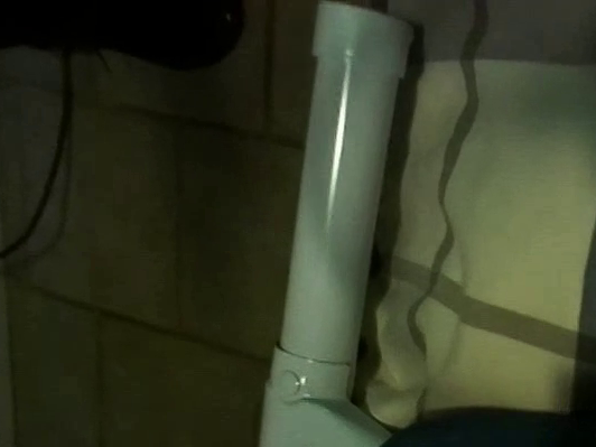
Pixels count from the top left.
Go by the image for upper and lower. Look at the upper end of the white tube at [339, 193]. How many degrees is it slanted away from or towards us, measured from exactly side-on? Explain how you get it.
Ends: upper [360, 9]; lower [320, 361]
Axis, lower to upper (right, down, forward): [0.13, -0.98, -0.15]
Result: 7° towards

